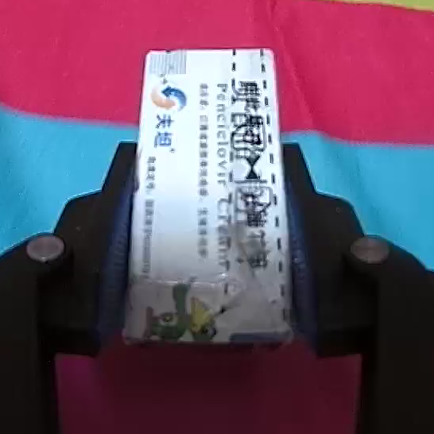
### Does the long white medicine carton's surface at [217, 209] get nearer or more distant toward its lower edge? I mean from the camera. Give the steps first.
Normal (right, down, forward): [0.00, -0.33, -0.95]
Result: Nearer.

